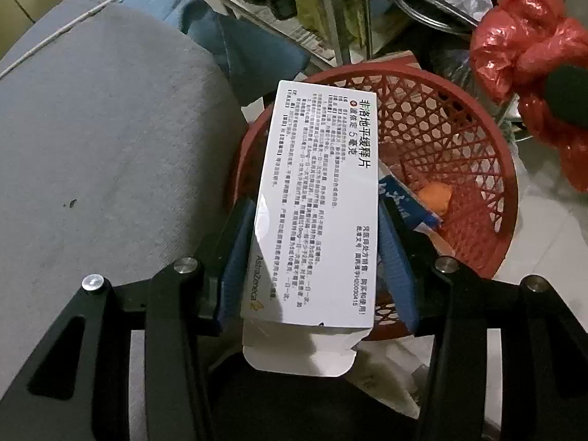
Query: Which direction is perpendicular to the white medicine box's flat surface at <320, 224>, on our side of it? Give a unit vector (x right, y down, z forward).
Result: x=0.01, y=-0.26, z=-0.97
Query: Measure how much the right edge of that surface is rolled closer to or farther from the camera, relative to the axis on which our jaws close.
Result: 3° farther from the camera.
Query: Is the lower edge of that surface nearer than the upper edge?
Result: Yep.
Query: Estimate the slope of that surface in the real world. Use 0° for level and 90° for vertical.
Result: 16°.
